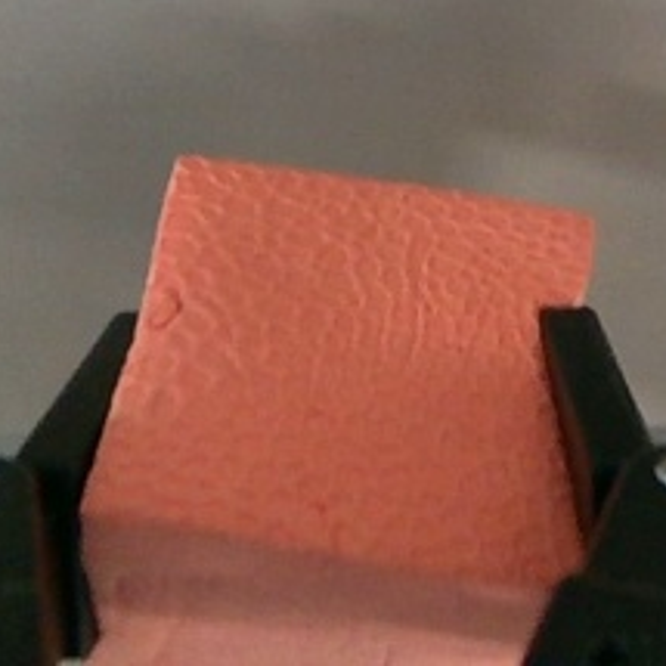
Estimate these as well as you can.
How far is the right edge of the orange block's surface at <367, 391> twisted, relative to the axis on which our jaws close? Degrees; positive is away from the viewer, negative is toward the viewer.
6

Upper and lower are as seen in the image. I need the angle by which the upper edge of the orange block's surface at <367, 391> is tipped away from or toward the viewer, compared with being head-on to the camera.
38 degrees away.

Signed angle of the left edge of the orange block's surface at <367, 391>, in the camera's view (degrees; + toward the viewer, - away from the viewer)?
4

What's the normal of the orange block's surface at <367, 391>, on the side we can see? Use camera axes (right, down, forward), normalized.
[0.04, -0.64, -0.76]

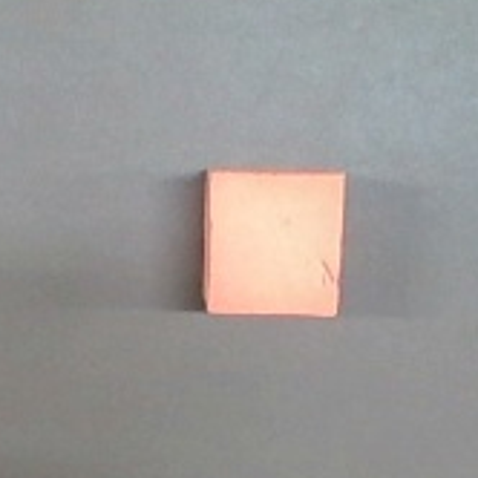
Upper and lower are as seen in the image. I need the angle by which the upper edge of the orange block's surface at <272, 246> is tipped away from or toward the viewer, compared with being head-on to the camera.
2 degrees toward.

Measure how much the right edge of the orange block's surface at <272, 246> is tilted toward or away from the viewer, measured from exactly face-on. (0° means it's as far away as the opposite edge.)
4 degrees away.

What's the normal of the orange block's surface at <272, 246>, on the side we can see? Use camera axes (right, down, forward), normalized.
[0.04, 0.02, -1.00]

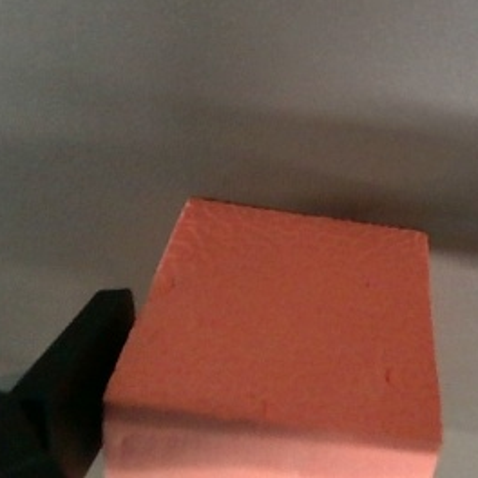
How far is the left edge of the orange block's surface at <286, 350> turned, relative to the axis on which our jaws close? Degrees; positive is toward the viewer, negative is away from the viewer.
11

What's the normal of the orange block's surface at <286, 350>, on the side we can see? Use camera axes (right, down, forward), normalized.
[0.06, -0.73, -0.68]

